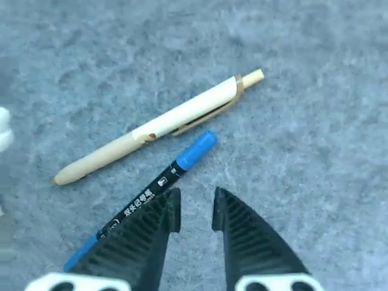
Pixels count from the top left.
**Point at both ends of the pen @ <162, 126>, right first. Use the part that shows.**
<263, 74> and <53, 182>

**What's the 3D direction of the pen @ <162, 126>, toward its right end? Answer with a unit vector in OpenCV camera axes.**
(0.87, -0.42, -0.26)

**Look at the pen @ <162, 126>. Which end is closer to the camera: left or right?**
the right end

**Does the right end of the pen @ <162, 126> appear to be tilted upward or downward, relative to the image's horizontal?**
upward

